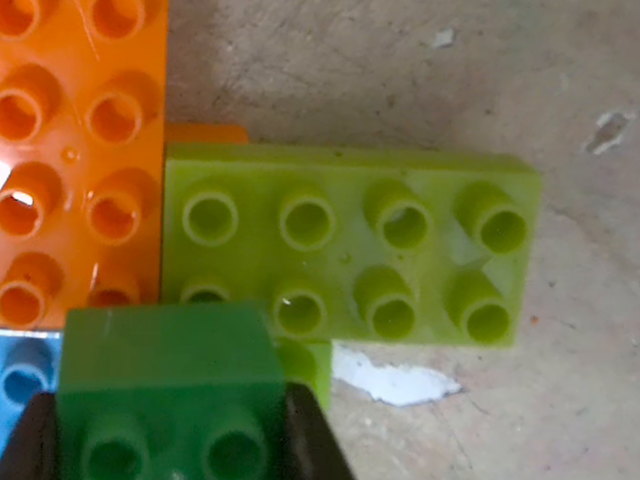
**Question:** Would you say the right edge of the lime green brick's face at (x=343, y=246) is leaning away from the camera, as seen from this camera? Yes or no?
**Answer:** Yes

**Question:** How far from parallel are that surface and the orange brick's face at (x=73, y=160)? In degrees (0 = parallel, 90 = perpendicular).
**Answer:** 2°

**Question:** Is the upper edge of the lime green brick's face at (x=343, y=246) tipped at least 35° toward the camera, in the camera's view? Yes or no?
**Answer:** No

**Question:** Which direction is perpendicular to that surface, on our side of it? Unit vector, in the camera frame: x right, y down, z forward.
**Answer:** x=0.21, y=0.43, z=-0.88

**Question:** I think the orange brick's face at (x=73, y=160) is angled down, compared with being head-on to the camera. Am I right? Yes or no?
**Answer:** Yes

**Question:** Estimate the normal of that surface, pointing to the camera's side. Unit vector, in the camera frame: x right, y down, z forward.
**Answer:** x=0.20, y=0.47, z=-0.86

